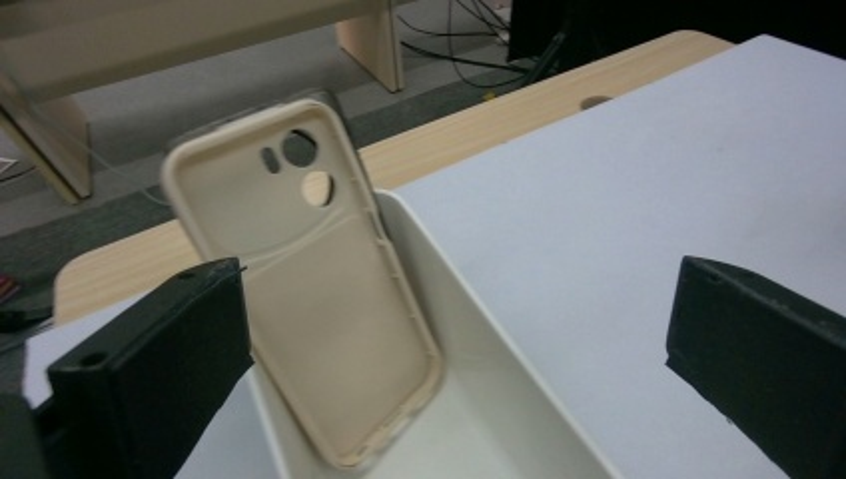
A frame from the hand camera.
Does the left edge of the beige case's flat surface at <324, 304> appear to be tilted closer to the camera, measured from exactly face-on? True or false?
True

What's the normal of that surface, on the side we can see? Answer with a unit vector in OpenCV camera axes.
[0.58, 0.03, -0.81]

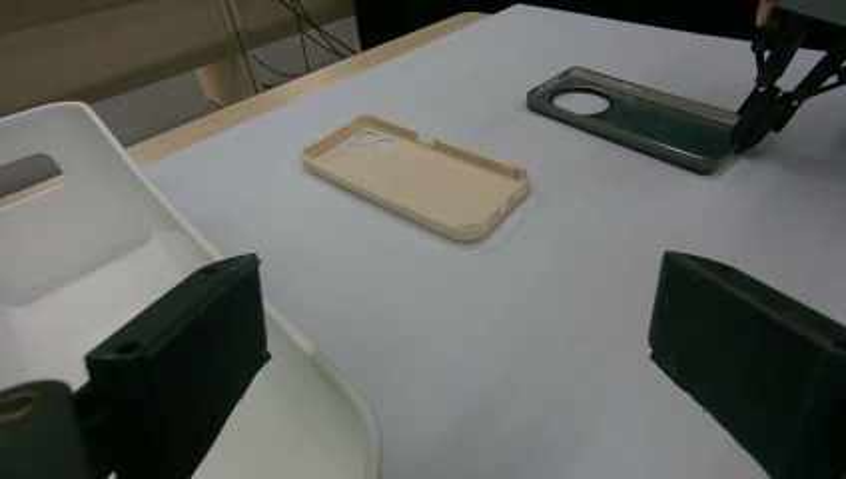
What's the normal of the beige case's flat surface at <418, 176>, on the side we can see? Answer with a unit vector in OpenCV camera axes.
[-0.06, -0.73, -0.68]

